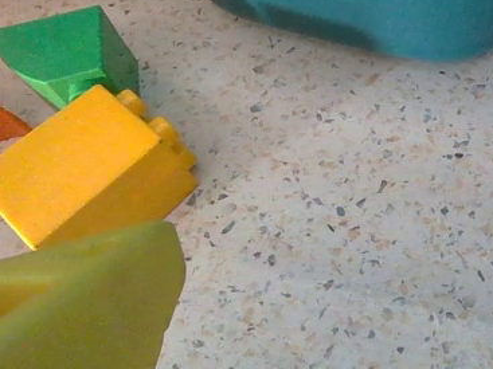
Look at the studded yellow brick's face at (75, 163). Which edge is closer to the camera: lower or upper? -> Lower
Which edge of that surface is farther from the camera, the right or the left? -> Left
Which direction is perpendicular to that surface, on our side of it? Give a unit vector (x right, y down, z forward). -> [-0.24, -0.41, -0.88]
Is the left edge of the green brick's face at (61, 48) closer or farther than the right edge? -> Farther
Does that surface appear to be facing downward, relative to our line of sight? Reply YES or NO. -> NO
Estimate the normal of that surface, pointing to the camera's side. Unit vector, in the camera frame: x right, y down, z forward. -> [-0.25, -0.41, -0.88]
